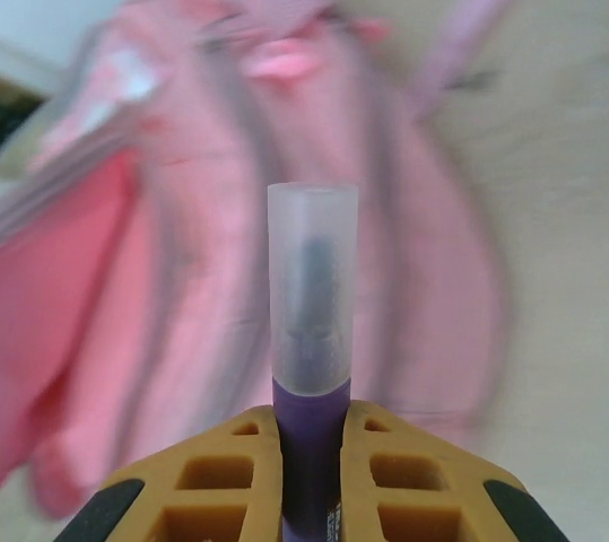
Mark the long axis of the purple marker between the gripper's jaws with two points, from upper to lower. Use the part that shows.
[308, 183] and [313, 541]
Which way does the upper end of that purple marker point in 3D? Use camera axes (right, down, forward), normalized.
[-0.02, -0.98, -0.18]
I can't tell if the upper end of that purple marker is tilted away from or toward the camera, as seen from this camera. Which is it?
Toward
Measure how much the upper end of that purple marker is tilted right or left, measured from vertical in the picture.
Left by 1 degree
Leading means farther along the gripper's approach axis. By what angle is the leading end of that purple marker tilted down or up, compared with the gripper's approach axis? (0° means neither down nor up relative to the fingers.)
Up by 73 degrees
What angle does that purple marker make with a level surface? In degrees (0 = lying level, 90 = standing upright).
16 degrees
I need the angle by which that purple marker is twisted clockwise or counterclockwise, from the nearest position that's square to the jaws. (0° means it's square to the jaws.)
Counterclockwise by 1 degree
